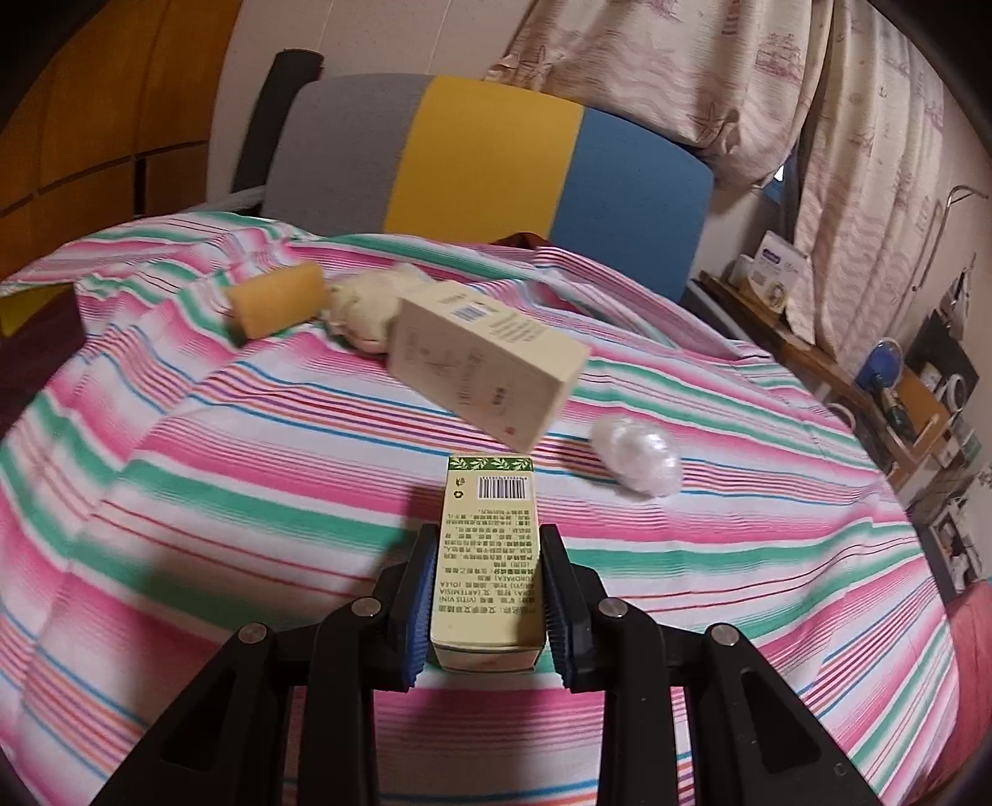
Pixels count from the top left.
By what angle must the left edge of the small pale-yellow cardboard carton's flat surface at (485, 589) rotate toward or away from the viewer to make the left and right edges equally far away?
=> 0 degrees
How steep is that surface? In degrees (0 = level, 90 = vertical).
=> 15 degrees
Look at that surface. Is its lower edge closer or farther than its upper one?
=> Closer
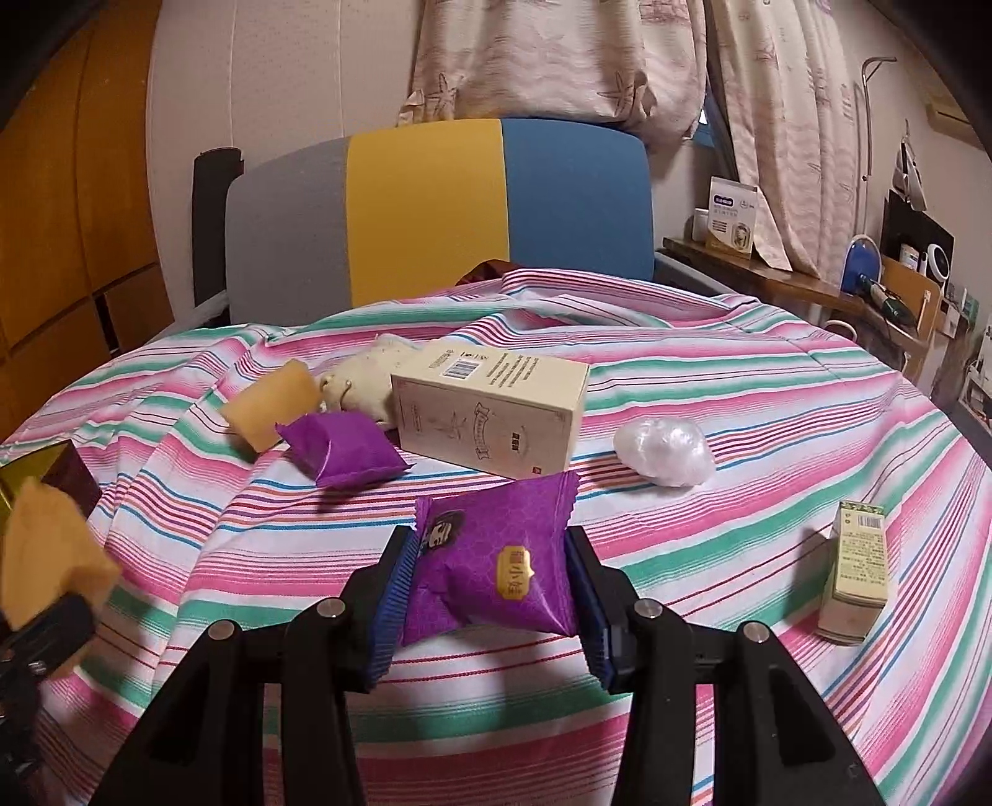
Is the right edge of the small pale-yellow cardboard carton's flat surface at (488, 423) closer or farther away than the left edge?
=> Closer
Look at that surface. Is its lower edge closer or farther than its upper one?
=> Farther
